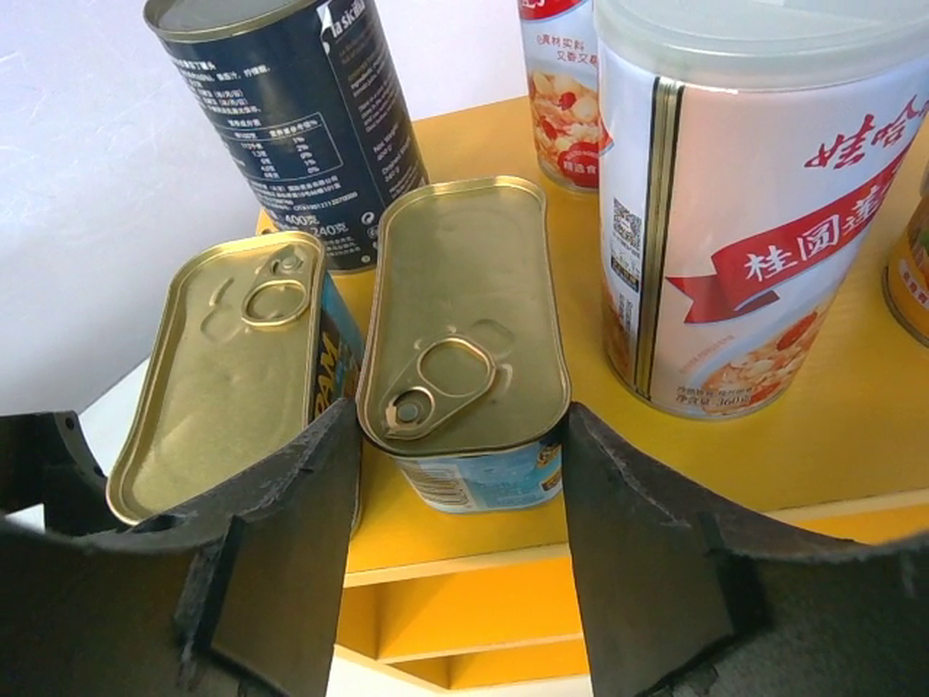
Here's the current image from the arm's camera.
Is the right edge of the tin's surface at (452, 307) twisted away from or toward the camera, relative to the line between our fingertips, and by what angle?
10 deg toward
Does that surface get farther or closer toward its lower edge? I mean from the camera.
closer
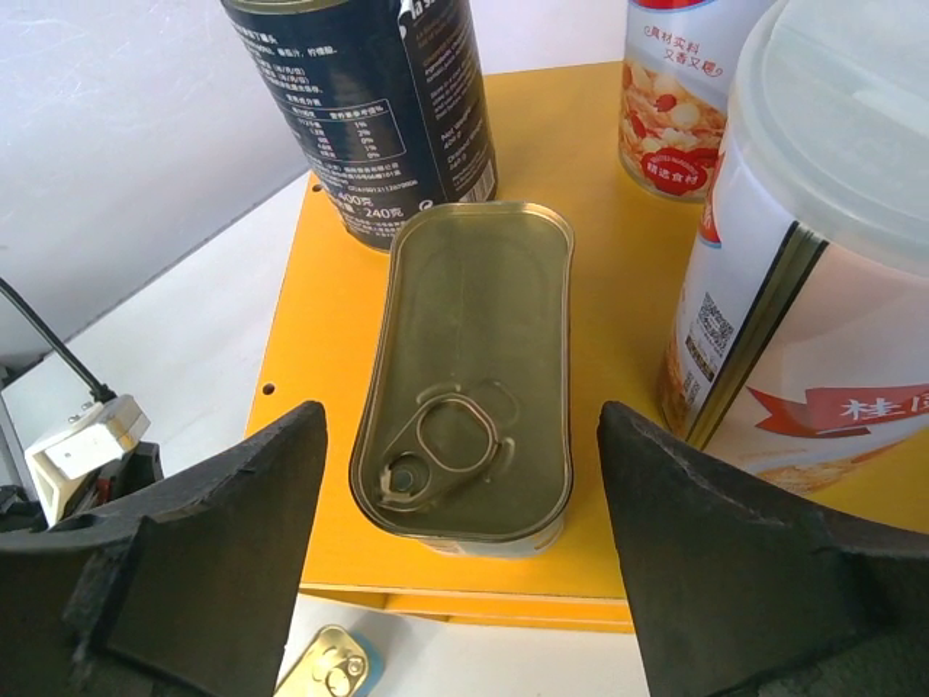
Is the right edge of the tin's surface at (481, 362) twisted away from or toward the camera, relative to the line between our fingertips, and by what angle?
9 deg toward
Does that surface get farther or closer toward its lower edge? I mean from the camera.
closer
